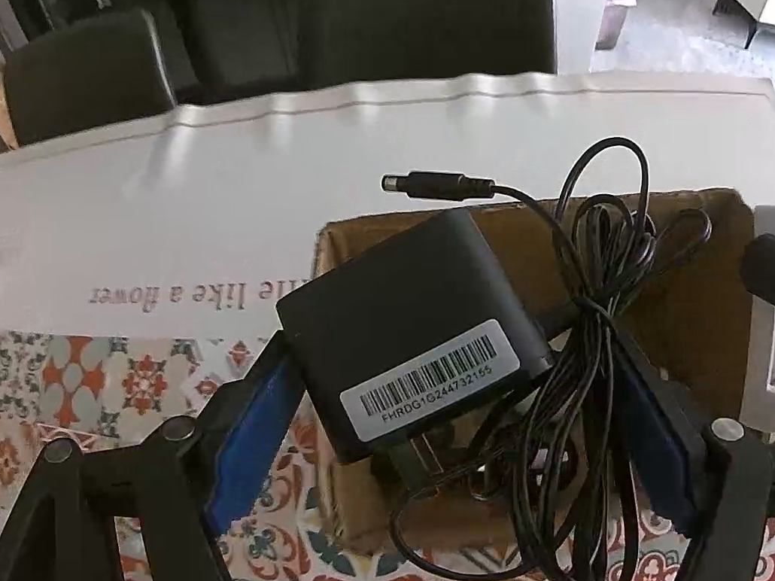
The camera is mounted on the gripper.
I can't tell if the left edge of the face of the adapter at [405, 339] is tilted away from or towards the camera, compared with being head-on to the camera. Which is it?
away from the camera
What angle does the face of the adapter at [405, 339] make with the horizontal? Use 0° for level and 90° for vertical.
18 degrees
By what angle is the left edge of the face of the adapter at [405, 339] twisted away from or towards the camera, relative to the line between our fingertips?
away from the camera by 9 degrees
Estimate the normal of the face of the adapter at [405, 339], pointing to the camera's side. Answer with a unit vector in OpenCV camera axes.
x=-0.27, y=-0.18, z=-0.95
